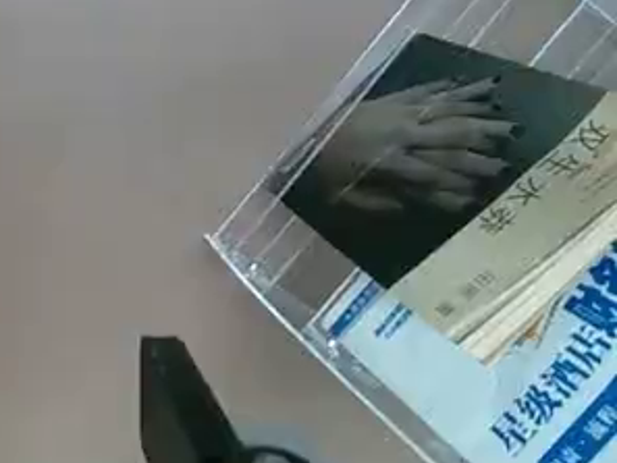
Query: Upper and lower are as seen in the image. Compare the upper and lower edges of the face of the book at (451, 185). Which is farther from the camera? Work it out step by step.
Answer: Normal (right, down, forward): [-0.55, -0.56, -0.62]
Result: The upper edge
